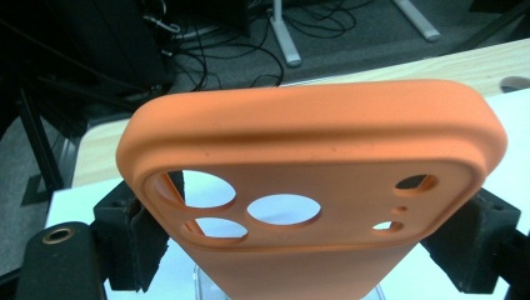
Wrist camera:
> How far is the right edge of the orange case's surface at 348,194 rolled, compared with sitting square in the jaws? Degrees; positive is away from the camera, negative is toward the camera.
-1
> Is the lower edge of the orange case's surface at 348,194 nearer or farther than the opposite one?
Farther
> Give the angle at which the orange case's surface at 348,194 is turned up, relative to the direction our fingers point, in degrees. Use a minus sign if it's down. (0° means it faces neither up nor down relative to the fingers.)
-30
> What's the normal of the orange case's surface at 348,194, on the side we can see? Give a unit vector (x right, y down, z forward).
(-0.01, 0.73, -0.68)
